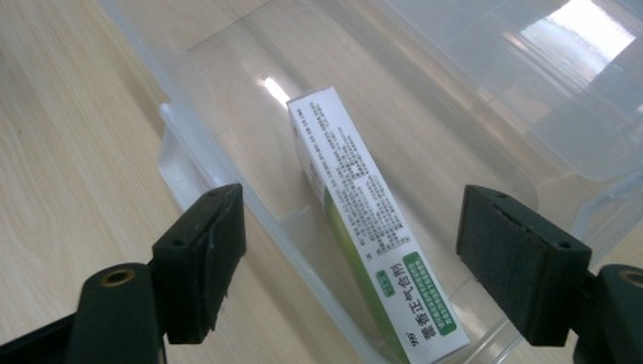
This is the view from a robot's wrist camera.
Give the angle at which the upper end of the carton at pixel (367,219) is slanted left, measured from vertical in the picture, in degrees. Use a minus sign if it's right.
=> 26
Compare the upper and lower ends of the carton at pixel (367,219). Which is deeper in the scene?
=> Upper
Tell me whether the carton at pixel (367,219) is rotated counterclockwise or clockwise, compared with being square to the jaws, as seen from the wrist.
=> Counterclockwise
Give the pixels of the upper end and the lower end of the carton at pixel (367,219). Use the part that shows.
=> (304,93) and (438,363)
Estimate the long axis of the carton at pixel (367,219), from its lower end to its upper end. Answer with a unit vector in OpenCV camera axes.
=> [-0.40, -0.87, 0.30]
